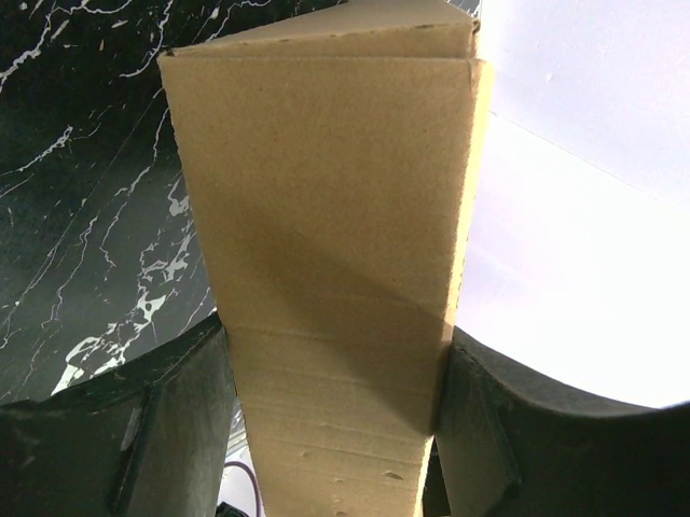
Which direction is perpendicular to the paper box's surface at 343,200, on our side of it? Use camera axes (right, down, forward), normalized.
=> [-0.20, 0.53, -0.82]
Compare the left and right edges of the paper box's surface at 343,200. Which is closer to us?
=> the right edge
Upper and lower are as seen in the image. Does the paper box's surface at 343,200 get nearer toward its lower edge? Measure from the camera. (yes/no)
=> no
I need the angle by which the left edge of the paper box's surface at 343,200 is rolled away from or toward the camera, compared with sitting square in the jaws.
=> away from the camera by 12°
